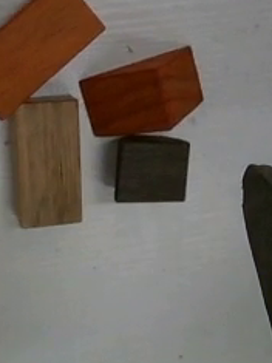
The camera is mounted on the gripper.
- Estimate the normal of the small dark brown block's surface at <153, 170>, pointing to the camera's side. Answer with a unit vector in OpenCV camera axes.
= (0.31, 0.28, -0.91)
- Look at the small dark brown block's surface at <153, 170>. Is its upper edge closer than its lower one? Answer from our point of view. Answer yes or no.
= yes
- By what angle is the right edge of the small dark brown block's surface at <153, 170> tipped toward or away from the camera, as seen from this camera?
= away from the camera by 20°
